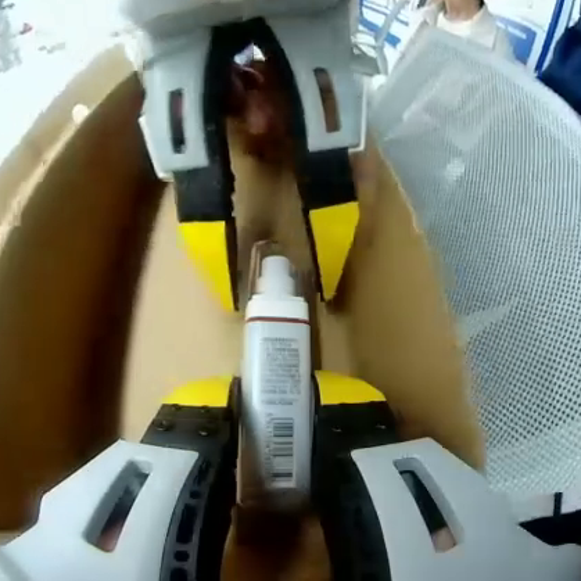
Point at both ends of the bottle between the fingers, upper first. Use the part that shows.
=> (x=281, y=256) and (x=273, y=510)
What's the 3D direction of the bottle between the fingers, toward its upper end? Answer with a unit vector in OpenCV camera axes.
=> (0.00, -0.88, 0.47)
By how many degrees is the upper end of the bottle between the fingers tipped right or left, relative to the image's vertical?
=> Right by 2 degrees
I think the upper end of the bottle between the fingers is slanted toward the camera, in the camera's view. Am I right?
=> Nope
